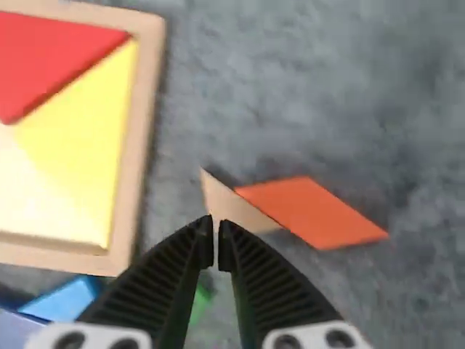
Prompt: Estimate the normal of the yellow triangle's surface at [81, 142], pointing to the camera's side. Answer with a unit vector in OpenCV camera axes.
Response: [-0.03, 0.09, -1.00]

